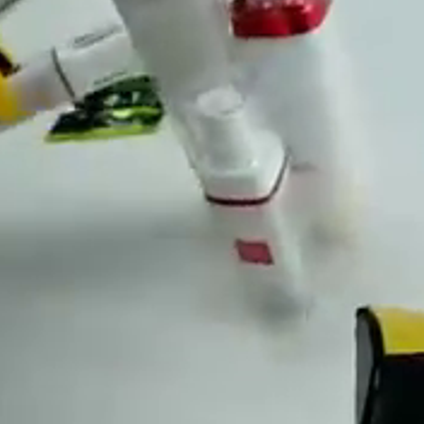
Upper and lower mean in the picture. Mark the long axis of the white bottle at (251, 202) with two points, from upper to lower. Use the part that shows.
(209, 90) and (290, 314)

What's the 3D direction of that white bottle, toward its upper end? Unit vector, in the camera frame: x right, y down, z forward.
x=-0.31, y=-0.73, z=-0.61

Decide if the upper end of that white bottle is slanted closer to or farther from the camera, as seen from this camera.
Closer to the camera

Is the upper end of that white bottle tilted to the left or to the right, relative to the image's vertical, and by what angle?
To the left by 20 degrees

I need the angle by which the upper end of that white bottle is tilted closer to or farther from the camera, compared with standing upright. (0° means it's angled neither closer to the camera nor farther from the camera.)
Farther from the camera by 6 degrees

